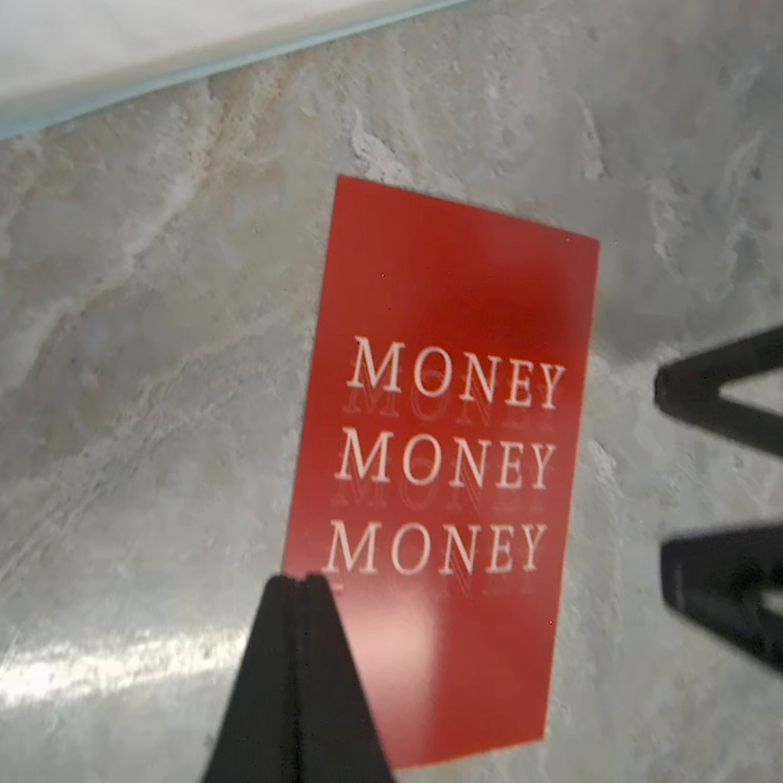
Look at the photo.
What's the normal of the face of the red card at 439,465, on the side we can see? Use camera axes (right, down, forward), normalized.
(0.49, 0.18, -0.85)

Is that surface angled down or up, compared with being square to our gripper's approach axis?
up

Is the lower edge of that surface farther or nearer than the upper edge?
farther

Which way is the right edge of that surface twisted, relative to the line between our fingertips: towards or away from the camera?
away from the camera

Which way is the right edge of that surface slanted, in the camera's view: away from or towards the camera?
away from the camera

